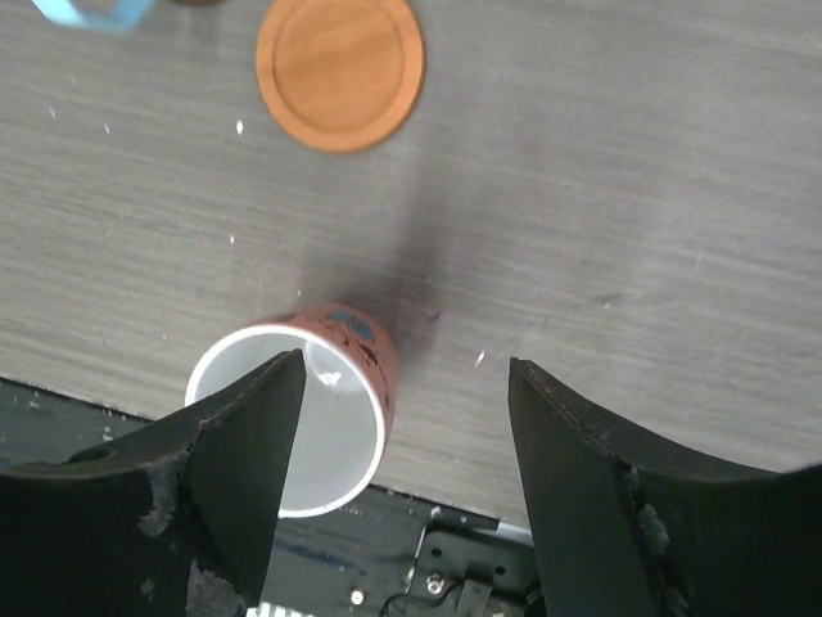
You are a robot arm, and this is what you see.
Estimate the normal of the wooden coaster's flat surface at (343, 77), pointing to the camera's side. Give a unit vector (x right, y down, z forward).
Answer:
[-0.14, 0.20, -0.97]
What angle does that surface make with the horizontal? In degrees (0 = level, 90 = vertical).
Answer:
0 degrees.
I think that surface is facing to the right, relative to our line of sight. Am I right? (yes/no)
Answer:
No.
